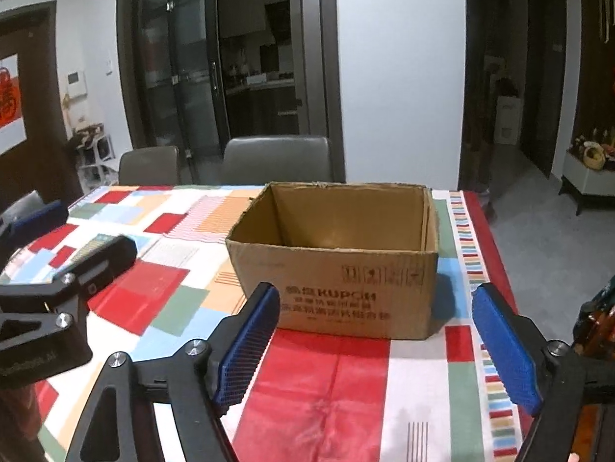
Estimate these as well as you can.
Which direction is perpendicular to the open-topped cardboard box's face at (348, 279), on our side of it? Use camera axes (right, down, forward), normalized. (-0.27, 0.58, -0.77)
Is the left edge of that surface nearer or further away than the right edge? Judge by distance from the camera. further away
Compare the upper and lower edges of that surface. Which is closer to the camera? upper
